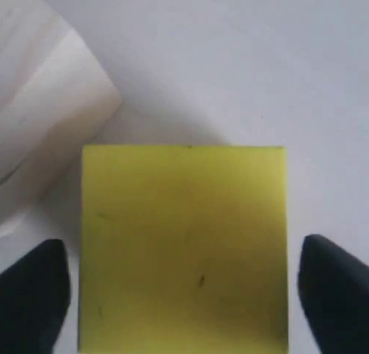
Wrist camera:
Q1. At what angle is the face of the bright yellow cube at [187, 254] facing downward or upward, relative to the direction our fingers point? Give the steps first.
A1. Normal (right, down, forward): x=0.02, y=-0.07, z=-1.00
Fingers: x=-0.02, y=-0.38, z=0.92
Result: 27 deg up

